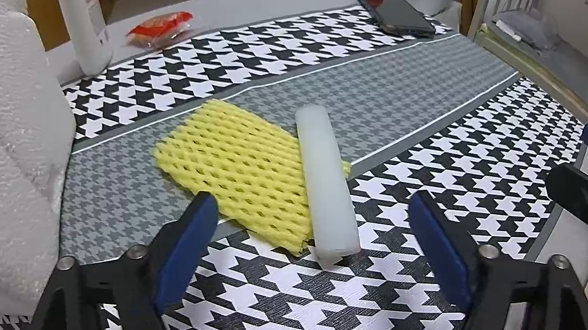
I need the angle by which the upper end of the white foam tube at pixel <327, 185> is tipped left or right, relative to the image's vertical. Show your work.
Ends: upper <312, 104>; lower <342, 266>
Result: 10 deg left
